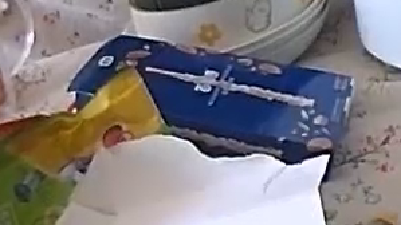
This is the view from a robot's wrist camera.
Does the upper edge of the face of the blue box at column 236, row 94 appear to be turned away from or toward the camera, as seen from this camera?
away
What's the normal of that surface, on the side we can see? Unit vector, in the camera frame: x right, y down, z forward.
x=0.06, y=-0.84, z=-0.53
